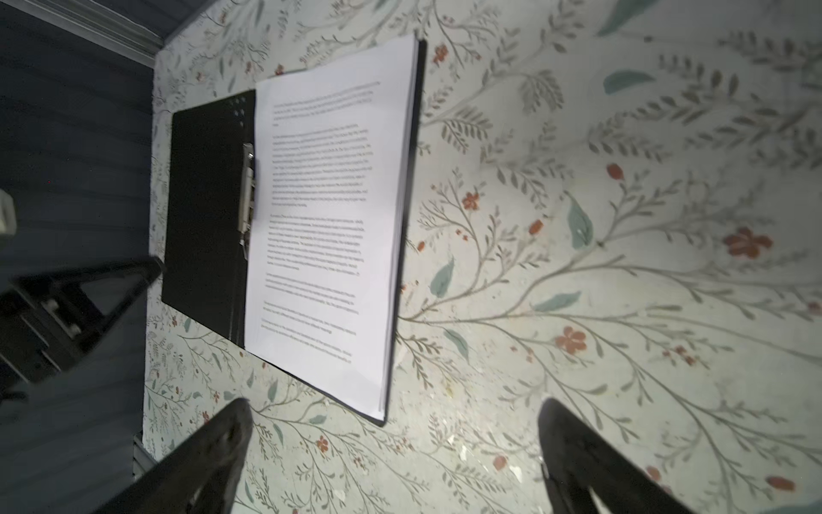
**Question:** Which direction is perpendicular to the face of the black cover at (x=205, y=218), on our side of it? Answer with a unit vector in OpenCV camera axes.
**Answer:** [-0.50, 0.00, -0.87]

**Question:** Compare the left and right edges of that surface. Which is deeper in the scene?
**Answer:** Left.

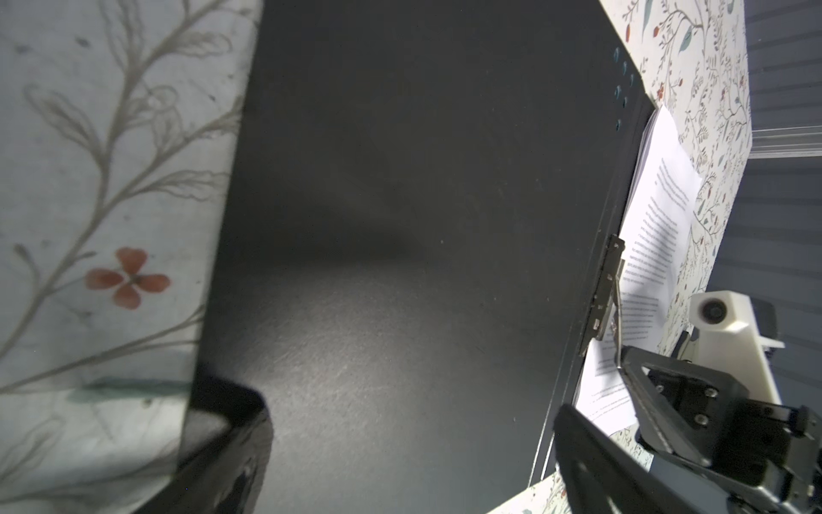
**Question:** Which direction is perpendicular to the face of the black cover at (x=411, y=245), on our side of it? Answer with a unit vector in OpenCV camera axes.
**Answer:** [0.57, 0.20, -0.80]

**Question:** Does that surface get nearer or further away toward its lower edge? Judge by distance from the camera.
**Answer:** Further away.

